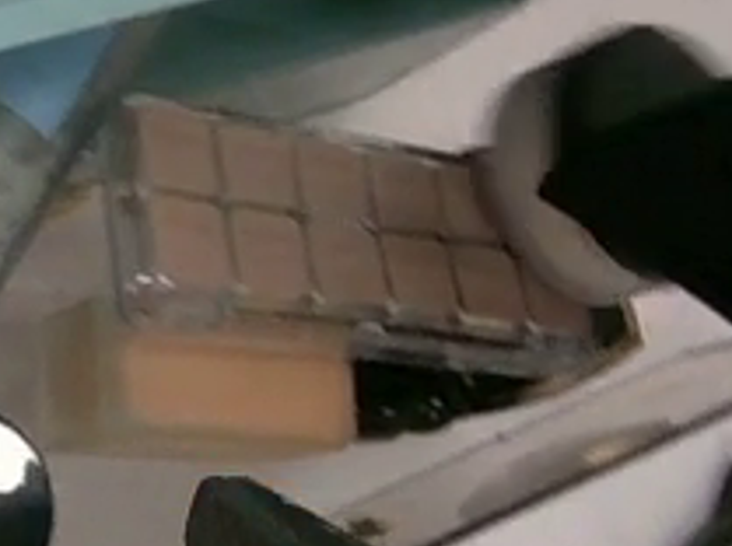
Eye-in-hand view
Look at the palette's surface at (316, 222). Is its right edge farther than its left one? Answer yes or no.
Yes.

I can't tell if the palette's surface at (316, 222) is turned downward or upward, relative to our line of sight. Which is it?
Up.

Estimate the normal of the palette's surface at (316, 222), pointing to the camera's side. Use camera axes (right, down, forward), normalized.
x=0.59, y=-0.46, z=-0.67

